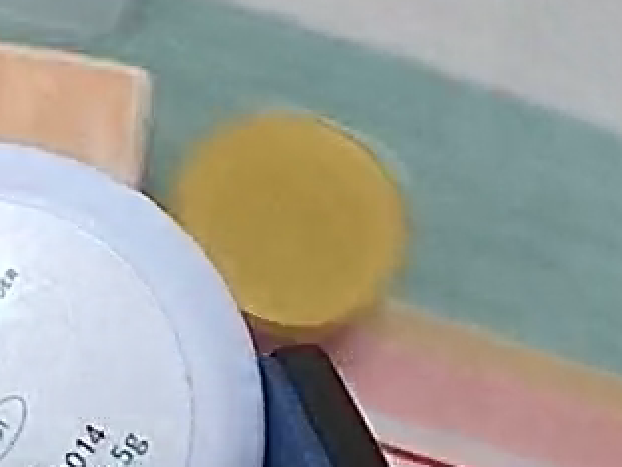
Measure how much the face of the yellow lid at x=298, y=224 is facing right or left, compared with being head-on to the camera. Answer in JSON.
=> {"direction": "right", "degrees": 15}
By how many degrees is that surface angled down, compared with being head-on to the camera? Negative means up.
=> -28
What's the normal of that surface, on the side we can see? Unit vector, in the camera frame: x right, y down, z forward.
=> [0.24, -0.45, -0.86]
